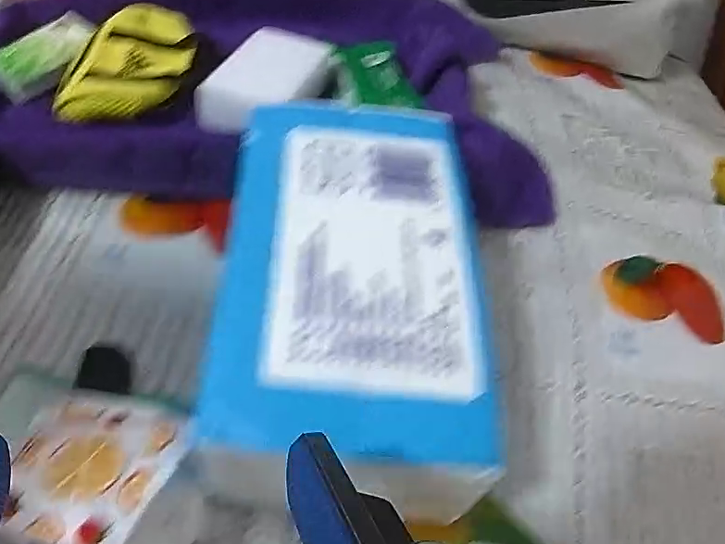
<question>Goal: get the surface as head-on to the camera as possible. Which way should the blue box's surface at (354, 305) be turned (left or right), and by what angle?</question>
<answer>Turn it left by 9 deg</answer>
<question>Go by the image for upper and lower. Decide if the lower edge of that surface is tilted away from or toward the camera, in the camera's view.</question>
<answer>Toward</answer>
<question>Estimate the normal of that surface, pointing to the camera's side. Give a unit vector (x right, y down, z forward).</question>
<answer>x=0.13, y=-0.63, z=-0.77</answer>
